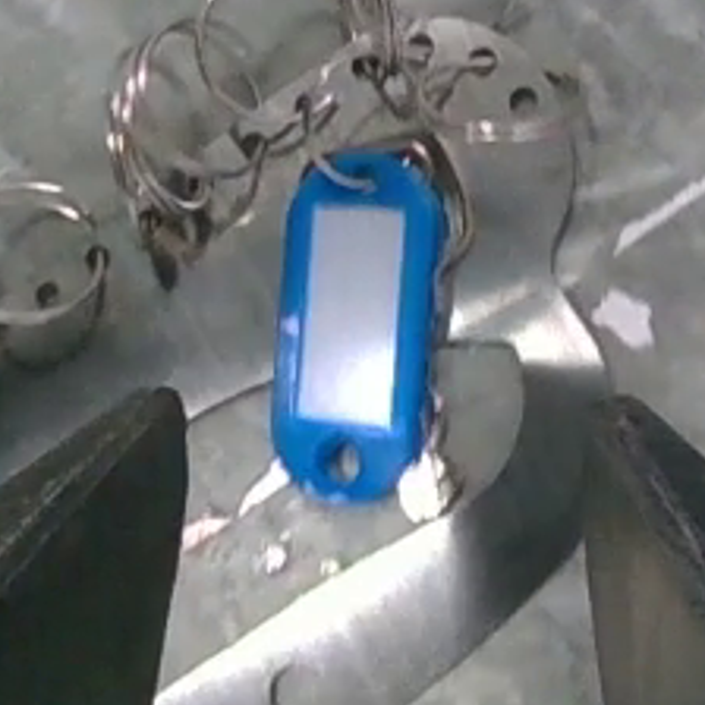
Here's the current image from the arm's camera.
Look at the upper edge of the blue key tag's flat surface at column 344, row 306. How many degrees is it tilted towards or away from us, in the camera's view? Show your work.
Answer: Normal (right, down, forward): x=-0.34, y=-0.07, z=-0.94
Result: away by 6°
